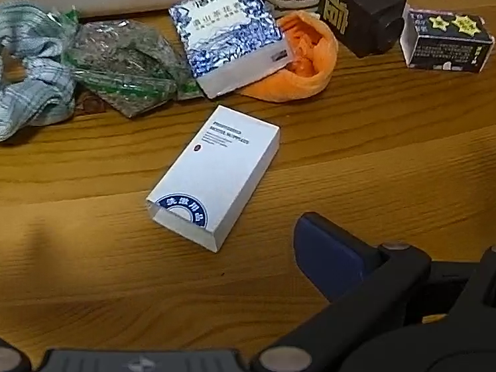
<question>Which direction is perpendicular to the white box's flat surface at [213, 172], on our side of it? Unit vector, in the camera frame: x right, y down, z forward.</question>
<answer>[0.07, -0.54, -0.84]</answer>
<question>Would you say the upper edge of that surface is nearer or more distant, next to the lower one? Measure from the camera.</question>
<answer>More distant</answer>
